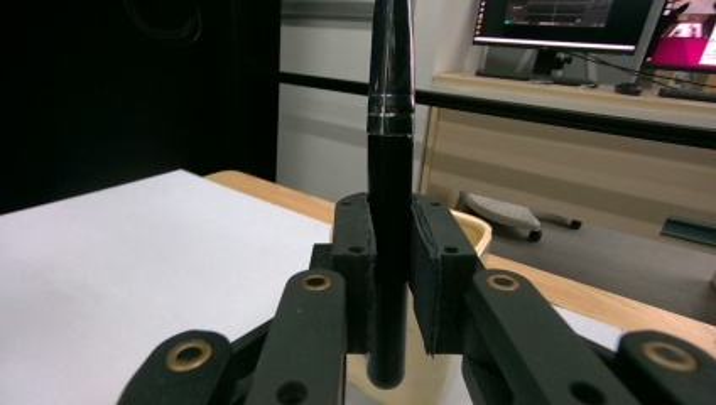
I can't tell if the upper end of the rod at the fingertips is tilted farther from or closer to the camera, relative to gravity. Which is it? Farther from the camera
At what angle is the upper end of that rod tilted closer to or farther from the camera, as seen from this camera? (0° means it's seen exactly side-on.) 9° closer to the camera
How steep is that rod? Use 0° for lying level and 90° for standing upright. 75°
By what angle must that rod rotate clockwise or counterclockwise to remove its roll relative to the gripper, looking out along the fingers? Turn it 1° clockwise
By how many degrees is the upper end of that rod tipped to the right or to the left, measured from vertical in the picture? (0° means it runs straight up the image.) 0°
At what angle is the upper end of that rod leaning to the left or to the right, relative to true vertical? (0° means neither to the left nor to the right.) 6° to the left
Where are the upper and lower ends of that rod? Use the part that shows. <391, 0> and <391, 387>
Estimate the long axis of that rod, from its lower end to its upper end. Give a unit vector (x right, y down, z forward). (-0.01, -0.99, -0.14)
